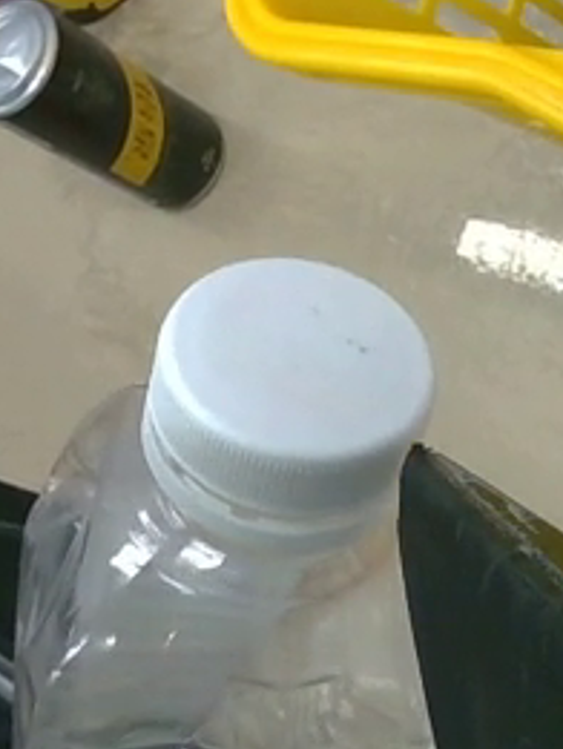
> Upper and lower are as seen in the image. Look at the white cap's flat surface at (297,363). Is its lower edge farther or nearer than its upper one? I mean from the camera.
nearer
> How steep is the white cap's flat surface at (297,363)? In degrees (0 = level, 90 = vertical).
52°
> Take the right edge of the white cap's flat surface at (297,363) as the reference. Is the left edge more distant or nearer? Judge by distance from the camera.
nearer
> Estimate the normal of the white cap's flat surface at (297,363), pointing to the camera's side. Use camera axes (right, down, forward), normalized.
x=0.19, y=-0.62, z=-0.76
